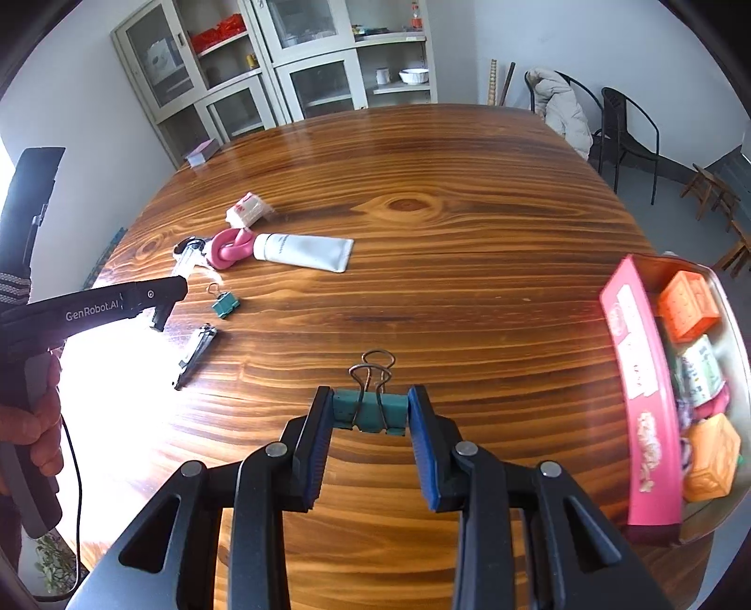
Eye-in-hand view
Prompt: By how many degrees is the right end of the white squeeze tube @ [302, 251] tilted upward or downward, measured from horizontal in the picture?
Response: 8 deg downward

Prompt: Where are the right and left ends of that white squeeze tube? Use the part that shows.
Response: [350, 258] and [253, 244]

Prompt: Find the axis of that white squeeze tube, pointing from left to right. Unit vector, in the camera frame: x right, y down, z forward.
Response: (0.98, 0.18, 0.05)

